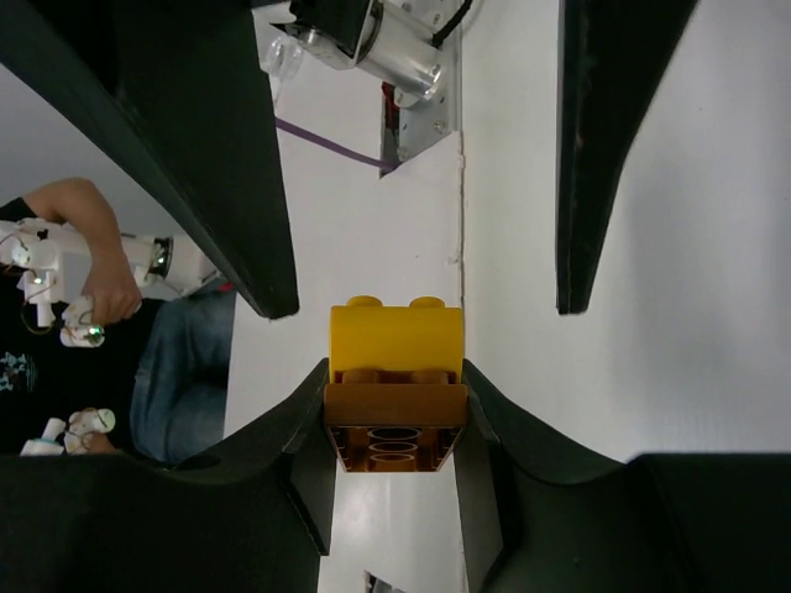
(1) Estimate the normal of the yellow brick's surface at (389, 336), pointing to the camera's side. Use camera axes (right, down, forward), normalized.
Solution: x=-0.05, y=-0.15, z=-0.99
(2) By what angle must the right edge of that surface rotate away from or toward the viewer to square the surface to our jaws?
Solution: Turn it away from the viewer by 2°.
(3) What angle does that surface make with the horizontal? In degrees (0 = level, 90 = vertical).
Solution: 51°.
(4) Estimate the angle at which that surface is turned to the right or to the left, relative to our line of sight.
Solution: Left by 3°.
